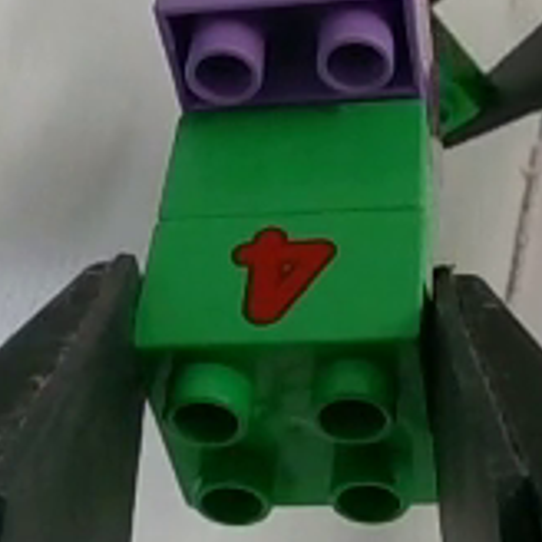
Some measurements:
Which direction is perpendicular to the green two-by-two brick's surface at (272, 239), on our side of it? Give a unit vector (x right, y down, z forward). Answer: (-0.14, -0.69, -0.71)
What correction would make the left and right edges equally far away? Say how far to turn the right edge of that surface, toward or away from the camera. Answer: Turn it 11° away from the camera.
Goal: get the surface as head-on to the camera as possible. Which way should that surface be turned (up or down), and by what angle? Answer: Turn it 46° down.
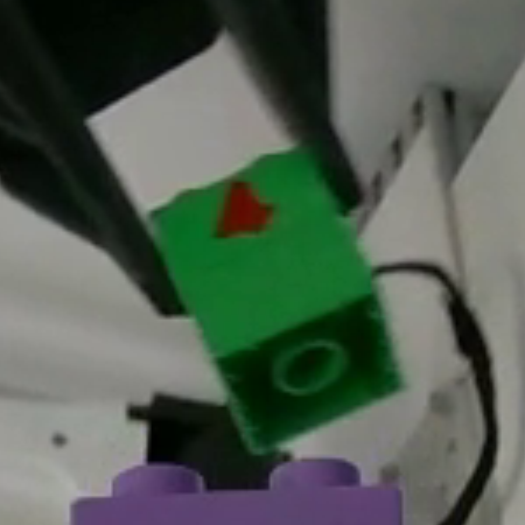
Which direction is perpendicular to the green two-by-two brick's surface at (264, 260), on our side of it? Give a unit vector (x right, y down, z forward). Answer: (-0.25, -0.62, -0.75)
